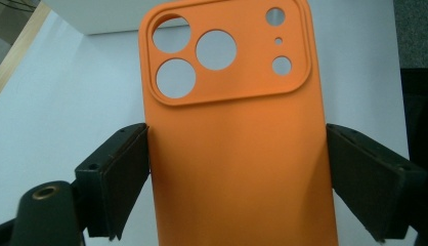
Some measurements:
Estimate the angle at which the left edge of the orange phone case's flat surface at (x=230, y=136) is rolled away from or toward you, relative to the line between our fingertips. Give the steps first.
Normal (right, down, forward): (-0.07, 0.00, -1.00)
Line between the fingertips: (1.00, 0.00, 0.01)
Result: 5 degrees away
